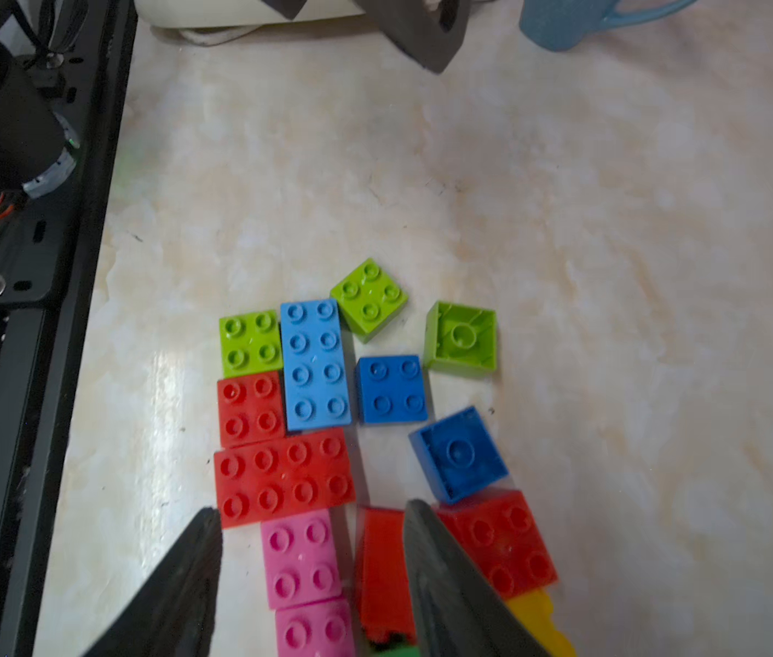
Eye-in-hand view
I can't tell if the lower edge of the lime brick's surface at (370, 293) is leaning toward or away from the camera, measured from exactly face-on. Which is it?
toward the camera
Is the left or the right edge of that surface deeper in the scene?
the right edge
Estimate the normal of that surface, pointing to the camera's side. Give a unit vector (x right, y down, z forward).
x=0.17, y=-0.33, z=-0.93
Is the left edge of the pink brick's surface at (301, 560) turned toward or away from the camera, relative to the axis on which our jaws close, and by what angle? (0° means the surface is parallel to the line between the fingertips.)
away from the camera by 2 degrees
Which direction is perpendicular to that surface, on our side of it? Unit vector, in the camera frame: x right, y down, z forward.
x=0.14, y=-0.37, z=-0.92
